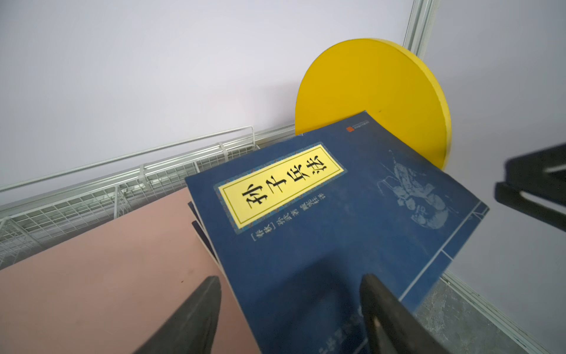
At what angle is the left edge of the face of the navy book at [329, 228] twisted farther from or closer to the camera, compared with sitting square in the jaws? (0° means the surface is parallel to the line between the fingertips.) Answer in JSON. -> {"direction": "closer", "degrees": 6}
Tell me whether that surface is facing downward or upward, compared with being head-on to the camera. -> Up
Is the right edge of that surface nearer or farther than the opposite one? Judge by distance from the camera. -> Farther
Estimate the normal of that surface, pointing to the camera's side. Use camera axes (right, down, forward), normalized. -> (0.10, -0.63, -0.77)
